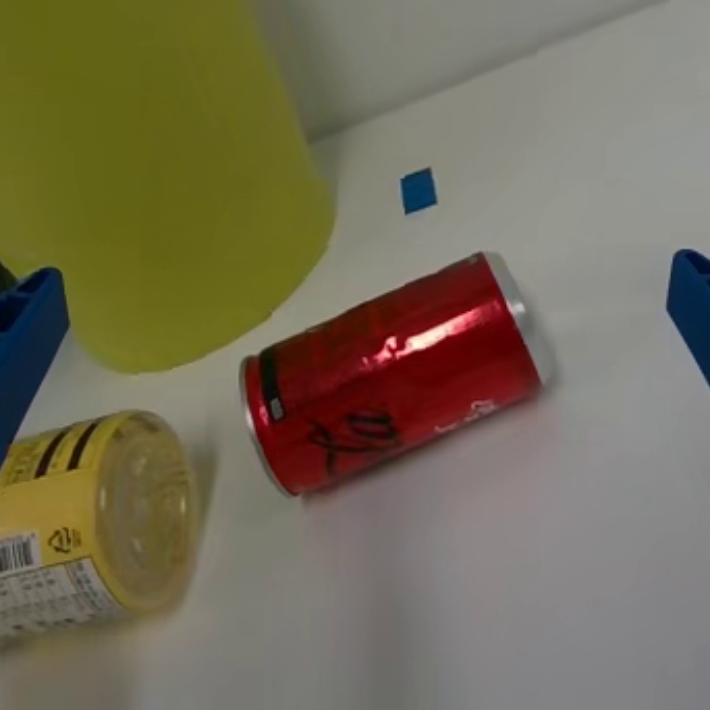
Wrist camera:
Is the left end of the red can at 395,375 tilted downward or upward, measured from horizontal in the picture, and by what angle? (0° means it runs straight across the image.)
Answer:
25° down
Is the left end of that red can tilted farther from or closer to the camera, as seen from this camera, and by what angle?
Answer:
6° farther
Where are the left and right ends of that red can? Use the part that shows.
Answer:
254,442 and 530,311
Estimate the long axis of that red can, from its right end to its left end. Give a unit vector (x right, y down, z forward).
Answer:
[-0.90, 0.40, 0.14]
